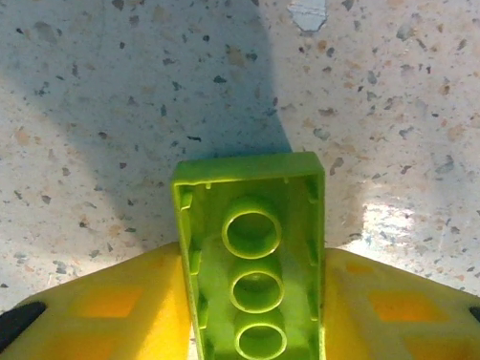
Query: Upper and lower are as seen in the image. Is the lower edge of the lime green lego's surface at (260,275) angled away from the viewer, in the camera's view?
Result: yes
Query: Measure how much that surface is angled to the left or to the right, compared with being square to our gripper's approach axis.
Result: 1 degree right
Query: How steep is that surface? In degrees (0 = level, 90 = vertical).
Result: 3 degrees
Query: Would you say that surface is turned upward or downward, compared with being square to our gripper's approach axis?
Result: up
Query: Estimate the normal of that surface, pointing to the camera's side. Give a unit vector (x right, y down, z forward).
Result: [-0.03, 0.42, -0.91]
